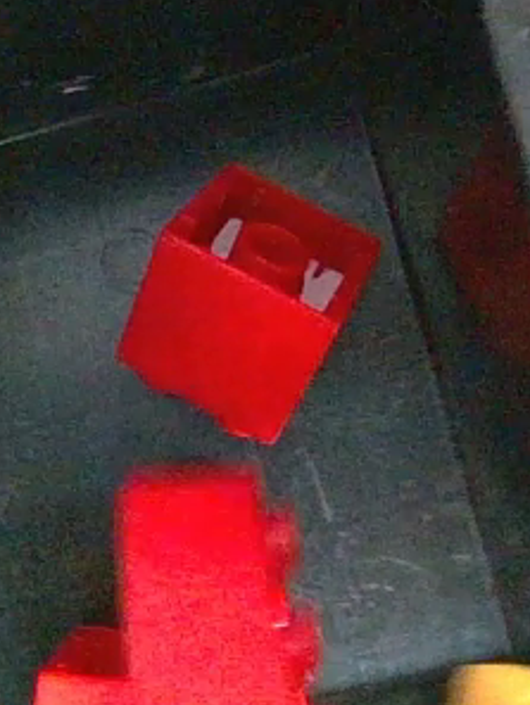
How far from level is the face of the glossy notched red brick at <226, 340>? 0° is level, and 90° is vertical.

34 degrees

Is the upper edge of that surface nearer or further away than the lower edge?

nearer

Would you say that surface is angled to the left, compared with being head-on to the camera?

yep

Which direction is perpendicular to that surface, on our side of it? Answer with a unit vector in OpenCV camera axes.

[-0.34, 0.41, -0.85]

